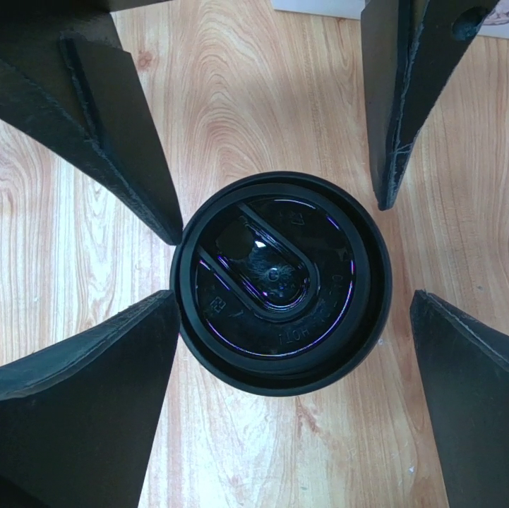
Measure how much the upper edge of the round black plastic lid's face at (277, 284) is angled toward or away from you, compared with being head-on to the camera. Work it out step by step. Normal (right, down, forward): [-0.19, -0.18, -0.97]
Result: 6 deg away from me.
